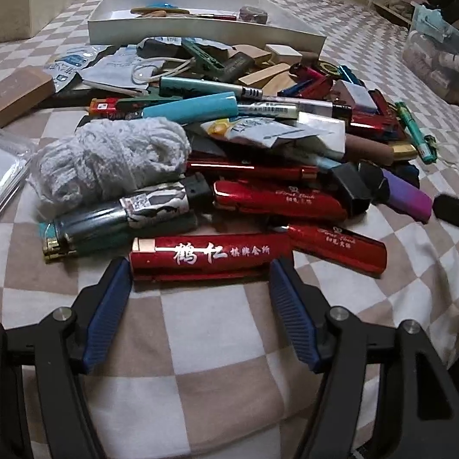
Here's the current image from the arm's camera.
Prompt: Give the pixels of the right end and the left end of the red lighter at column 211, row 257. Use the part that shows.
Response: column 291, row 248 and column 129, row 262

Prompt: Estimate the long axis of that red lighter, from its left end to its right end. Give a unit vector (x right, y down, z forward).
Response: [0.96, -0.07, 0.27]

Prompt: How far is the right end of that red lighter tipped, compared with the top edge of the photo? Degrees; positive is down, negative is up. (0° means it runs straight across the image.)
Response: -5

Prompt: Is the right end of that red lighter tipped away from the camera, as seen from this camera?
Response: Yes.

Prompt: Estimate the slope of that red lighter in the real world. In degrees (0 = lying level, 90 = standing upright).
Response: 1 degree.

